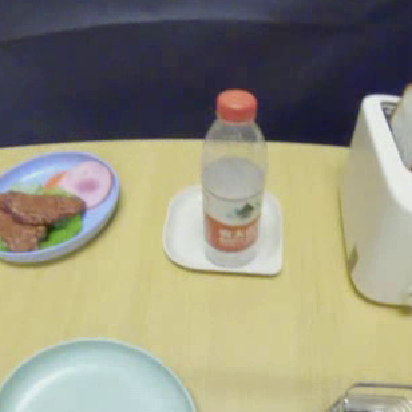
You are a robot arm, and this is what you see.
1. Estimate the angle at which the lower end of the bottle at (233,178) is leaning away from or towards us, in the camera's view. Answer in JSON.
{"direction": "away", "degrees": 40}
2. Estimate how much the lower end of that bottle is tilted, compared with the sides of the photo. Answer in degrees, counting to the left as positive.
2
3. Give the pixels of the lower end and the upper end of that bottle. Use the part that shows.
(230,267) and (236,90)
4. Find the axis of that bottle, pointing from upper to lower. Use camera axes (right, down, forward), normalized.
[0.02, 0.75, 0.66]
